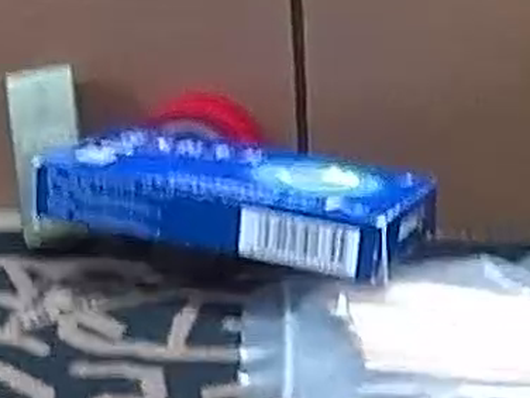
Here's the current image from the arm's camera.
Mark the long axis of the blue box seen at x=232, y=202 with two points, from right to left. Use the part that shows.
x=430, y=239 and x=34, y=173
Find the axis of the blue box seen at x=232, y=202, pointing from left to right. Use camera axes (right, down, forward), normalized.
[0.94, 0.16, -0.30]
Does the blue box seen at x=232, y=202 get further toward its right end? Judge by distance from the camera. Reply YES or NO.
NO
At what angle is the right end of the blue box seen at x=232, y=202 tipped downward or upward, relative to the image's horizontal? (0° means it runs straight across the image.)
down by 10 degrees
